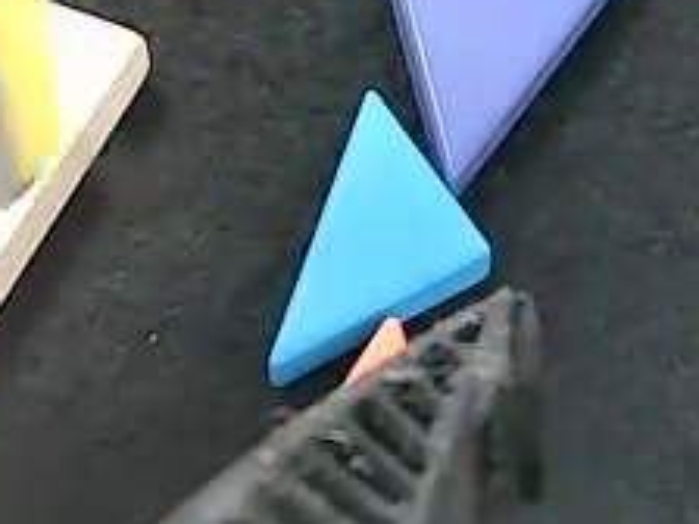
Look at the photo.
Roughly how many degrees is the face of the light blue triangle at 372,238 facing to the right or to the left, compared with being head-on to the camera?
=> 4° to the left
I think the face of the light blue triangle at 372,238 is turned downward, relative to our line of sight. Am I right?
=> no
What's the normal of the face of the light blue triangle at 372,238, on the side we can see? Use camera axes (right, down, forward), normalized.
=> x=-0.08, y=-0.47, z=-0.88
